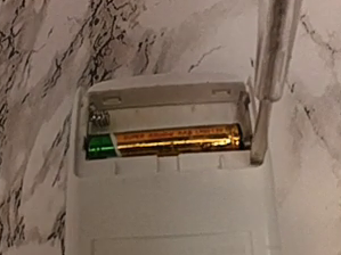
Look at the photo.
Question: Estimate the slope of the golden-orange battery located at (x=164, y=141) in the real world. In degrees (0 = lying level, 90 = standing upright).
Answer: 16°.

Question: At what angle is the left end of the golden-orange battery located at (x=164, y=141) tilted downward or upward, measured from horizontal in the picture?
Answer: Down by 5°.

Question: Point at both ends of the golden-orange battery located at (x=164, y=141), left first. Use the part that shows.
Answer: (x=86, y=149) and (x=241, y=136)

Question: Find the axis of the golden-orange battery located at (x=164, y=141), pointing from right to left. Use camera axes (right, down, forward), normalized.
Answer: x=-1.00, y=0.08, z=-0.01

